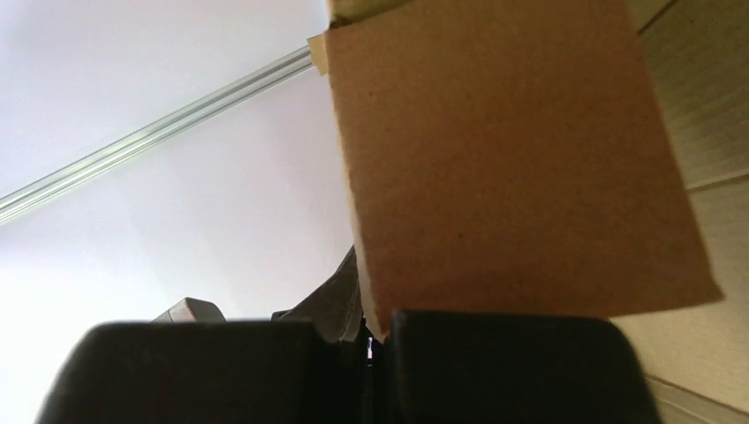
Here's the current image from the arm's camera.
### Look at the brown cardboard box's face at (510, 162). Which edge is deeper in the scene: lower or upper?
The upper edge

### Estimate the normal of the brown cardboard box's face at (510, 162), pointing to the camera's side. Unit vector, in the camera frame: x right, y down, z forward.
x=-0.13, y=-0.11, z=-0.99

